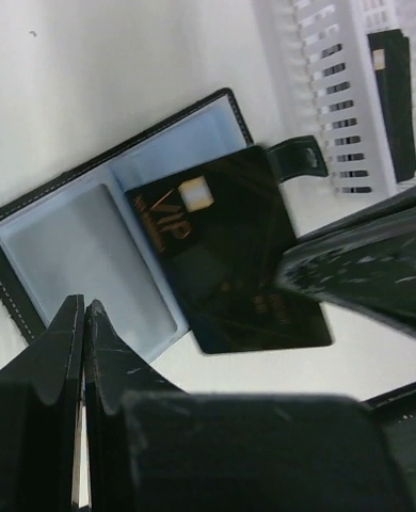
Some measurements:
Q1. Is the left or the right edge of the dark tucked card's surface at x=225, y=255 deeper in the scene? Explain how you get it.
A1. Normal (right, down, forward): x=-0.22, y=0.50, z=-0.84
Result: The left edge

